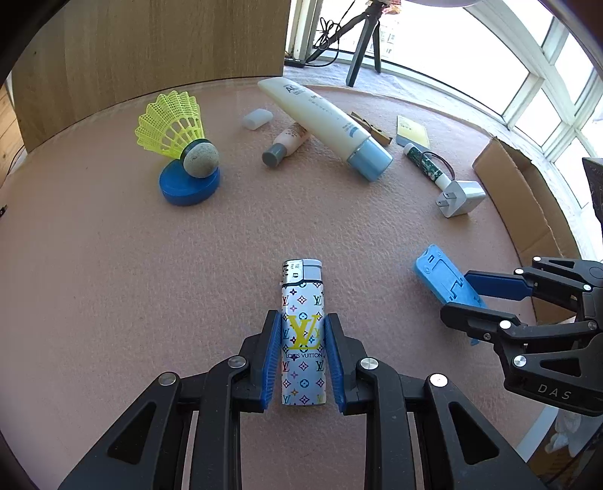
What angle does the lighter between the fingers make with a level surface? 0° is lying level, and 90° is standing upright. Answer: 2 degrees.
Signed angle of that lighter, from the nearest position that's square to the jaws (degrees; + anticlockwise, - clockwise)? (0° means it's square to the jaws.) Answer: 2
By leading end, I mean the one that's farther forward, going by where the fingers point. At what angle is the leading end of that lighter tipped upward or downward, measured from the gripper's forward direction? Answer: Upward by 51 degrees.
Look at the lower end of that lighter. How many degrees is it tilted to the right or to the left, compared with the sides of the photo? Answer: To the right by 2 degrees.
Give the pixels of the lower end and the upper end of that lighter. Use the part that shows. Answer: column 305, row 406 and column 301, row 259
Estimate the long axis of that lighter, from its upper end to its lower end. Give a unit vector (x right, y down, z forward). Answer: (0.03, 0.89, -0.45)
